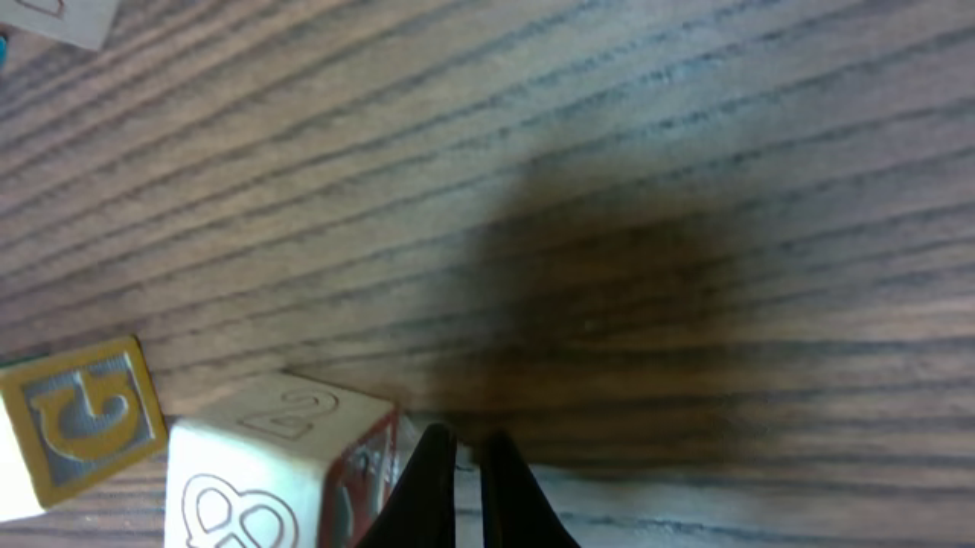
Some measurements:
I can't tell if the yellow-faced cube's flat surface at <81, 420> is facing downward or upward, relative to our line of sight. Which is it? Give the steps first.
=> Normal (right, down, forward): x=0.92, y=-0.28, z=-0.27
Result: up
